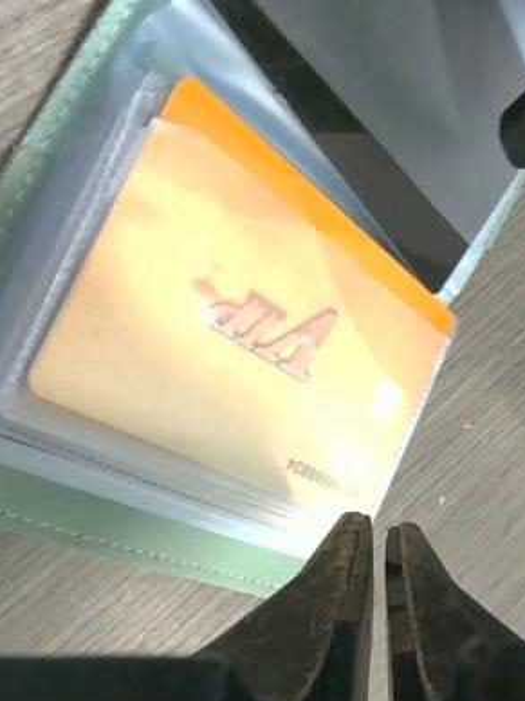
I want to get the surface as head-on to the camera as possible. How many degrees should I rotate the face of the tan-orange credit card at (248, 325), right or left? turn it left by 37°
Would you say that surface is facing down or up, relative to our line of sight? down
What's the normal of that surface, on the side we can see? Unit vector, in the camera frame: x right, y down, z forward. (0.60, 0.26, -0.75)
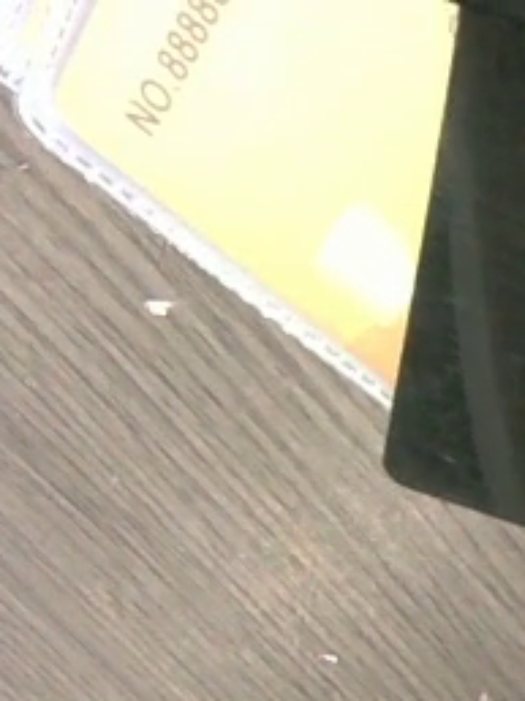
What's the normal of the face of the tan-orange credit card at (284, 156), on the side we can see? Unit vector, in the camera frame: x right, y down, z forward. (-0.59, 0.38, -0.71)
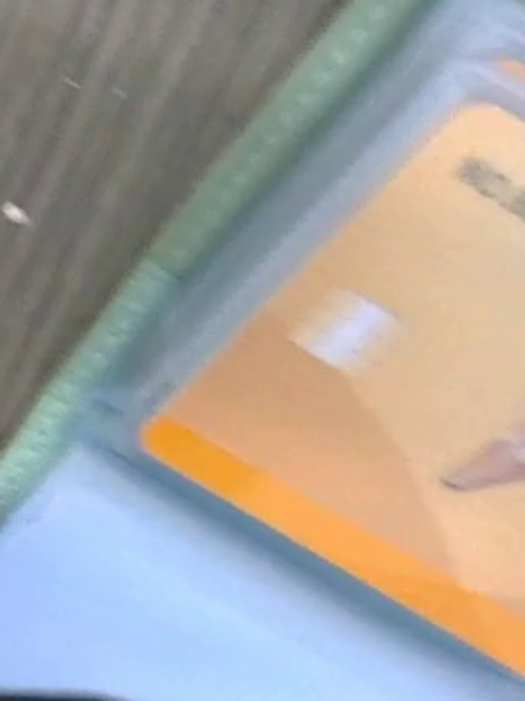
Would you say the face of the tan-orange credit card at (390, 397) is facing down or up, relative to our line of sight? down
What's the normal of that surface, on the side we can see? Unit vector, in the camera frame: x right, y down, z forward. (0.40, 0.33, -0.85)
